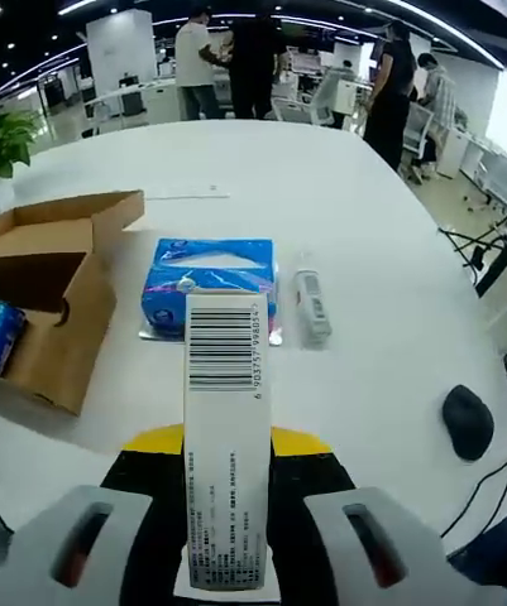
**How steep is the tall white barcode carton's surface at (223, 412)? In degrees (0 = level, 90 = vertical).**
18 deg

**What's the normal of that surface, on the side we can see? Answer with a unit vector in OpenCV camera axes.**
(0.14, -0.33, -0.93)

